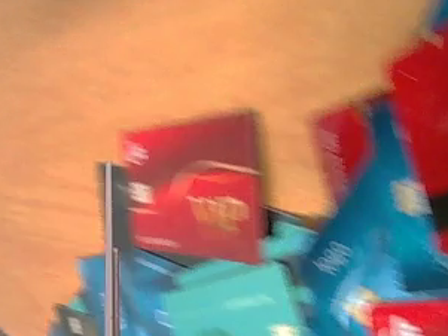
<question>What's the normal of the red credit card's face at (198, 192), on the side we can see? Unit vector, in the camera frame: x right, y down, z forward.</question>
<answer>x=-0.74, y=0.12, z=-0.66</answer>
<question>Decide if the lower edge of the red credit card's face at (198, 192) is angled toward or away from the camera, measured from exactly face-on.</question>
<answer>Away from the camera.</answer>
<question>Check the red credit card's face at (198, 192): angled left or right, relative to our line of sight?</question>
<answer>Left.</answer>
